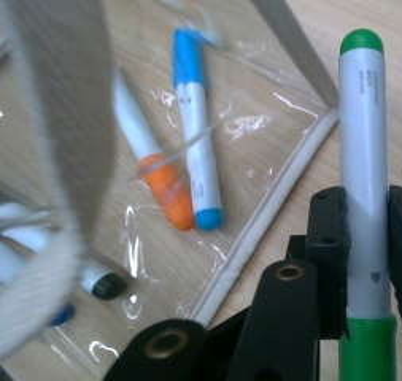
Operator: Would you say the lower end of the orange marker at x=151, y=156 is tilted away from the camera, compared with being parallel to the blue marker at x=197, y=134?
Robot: Nope.
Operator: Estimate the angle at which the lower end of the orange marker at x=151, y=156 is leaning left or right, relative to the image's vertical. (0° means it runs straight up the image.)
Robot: 27° right.
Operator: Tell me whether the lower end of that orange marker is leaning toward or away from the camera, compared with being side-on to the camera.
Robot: Toward.
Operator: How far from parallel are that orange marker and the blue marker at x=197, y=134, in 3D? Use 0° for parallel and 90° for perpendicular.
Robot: 18°.
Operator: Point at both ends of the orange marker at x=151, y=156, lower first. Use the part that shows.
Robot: x=188, y=230 and x=108, y=72
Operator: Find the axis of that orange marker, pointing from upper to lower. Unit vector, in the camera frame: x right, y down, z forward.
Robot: x=0.40, y=0.79, z=-0.46
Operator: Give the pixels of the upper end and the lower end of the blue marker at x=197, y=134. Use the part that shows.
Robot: x=181, y=29 and x=211, y=229
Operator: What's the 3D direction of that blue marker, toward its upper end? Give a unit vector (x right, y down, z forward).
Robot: x=-0.13, y=-0.93, z=0.35
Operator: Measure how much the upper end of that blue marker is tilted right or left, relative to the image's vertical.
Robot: 9° left.
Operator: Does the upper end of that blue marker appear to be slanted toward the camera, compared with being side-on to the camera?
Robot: Nope.
